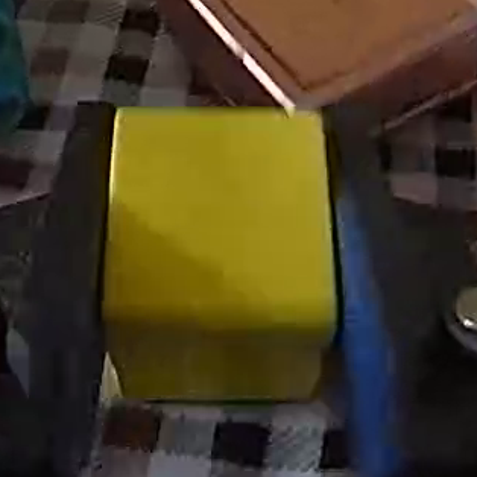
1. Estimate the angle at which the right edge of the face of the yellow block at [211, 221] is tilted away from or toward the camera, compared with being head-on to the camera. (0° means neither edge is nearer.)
0°
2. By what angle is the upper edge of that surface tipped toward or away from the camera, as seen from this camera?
28° away
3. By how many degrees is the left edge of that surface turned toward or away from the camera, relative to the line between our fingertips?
1° away
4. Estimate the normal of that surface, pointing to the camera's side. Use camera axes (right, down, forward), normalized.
[0.02, -0.45, -0.89]
